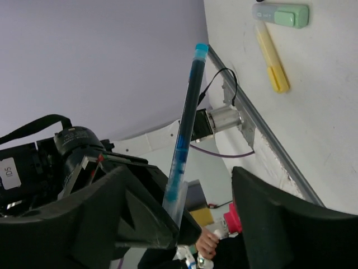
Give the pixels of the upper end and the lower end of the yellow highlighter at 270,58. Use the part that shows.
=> 258,21 and 282,92
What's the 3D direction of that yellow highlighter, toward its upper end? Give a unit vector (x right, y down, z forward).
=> (-0.24, -0.96, 0.16)
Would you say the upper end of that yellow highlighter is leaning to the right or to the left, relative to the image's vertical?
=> Left
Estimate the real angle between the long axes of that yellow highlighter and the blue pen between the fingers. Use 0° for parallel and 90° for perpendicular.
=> 25 degrees
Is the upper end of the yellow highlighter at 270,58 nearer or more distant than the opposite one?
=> More distant
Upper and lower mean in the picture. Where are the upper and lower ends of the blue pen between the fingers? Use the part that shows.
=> 202,43 and 168,225
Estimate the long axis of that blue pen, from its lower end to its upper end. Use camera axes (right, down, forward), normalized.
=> (0.19, -0.97, 0.12)
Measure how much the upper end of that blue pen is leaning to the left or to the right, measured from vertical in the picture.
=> Right by 11 degrees
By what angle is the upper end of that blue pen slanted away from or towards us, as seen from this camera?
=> Away by 8 degrees
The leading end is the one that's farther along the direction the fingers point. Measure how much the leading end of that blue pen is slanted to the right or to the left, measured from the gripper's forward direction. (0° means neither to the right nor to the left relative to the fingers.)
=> Right by 14 degrees
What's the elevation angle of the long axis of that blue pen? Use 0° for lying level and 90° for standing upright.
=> 30 degrees
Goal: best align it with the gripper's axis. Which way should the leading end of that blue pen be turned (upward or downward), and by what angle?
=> Turn it down by 35 degrees
